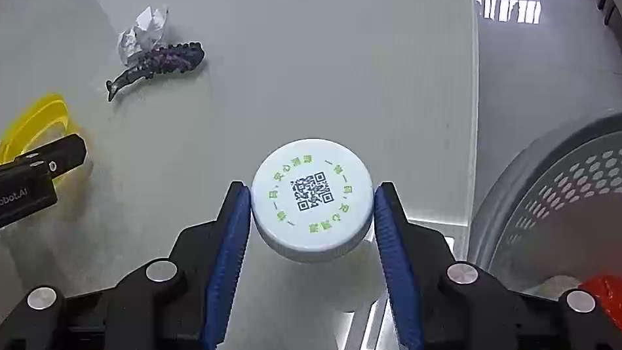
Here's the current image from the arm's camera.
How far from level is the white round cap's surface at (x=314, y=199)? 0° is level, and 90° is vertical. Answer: 12 deg
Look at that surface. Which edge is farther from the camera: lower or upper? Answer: Upper
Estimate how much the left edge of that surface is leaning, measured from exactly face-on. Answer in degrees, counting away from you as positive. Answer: 1
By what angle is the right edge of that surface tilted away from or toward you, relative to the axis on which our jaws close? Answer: 1 deg toward
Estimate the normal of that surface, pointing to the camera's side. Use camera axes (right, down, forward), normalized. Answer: [-0.02, -0.47, -0.88]
